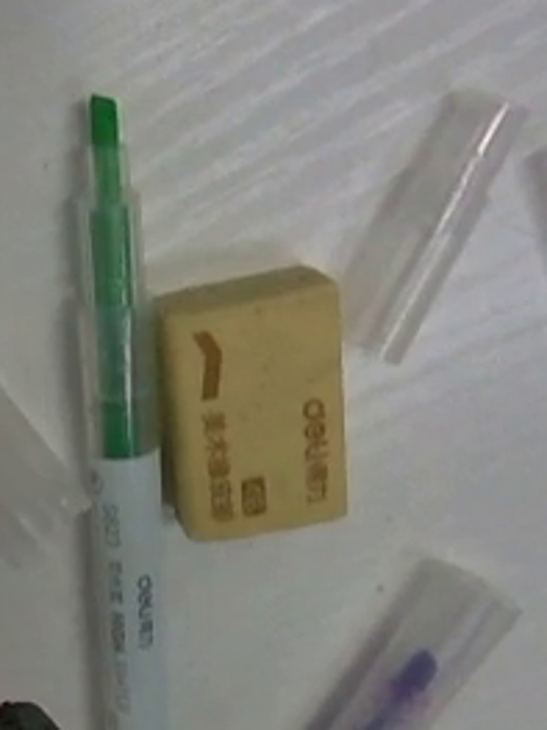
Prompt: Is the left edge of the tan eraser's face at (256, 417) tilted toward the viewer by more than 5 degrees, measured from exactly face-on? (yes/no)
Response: yes

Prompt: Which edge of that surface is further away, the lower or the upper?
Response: lower

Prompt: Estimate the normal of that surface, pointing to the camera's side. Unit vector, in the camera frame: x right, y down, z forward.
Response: [0.28, 0.27, -0.92]

